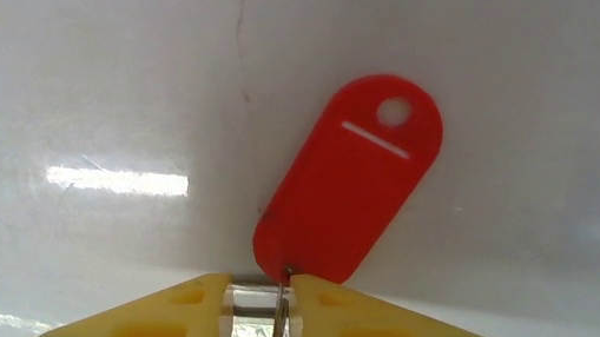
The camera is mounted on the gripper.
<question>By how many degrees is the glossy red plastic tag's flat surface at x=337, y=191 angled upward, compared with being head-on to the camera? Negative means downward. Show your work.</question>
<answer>Normal (right, down, forward): (-0.09, 0.38, -0.92)
Result: -25</answer>
